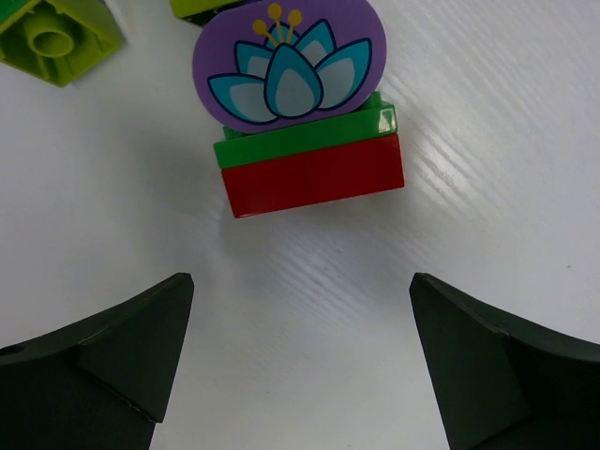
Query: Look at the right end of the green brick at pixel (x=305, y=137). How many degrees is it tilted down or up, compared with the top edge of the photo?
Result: up by 12 deg
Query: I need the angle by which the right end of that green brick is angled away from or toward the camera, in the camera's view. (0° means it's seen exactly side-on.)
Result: toward the camera by 5 deg
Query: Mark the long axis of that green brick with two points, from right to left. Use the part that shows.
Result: (x=396, y=119) and (x=216, y=156)
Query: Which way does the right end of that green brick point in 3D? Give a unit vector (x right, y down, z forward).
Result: x=0.98, y=-0.17, z=-0.14
